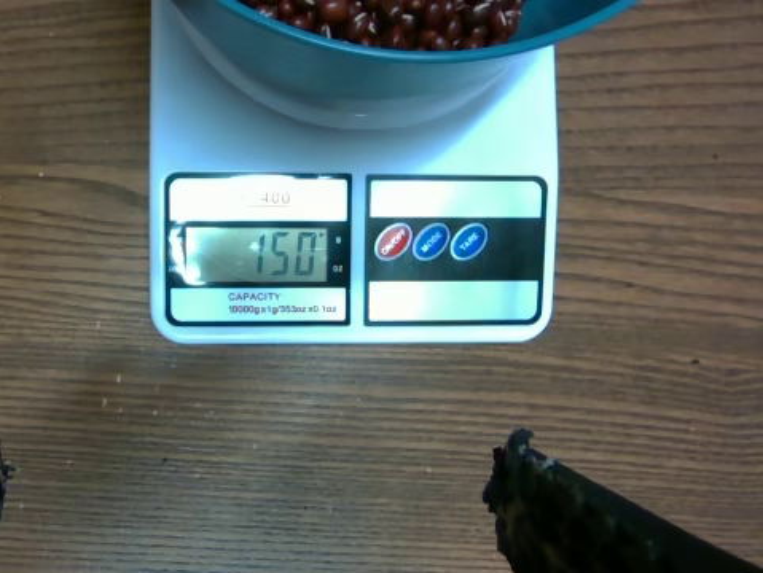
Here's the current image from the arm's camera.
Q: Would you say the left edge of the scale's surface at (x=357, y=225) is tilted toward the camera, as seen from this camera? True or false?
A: True.
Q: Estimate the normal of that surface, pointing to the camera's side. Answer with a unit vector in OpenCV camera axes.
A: (0.26, 0.05, -0.96)
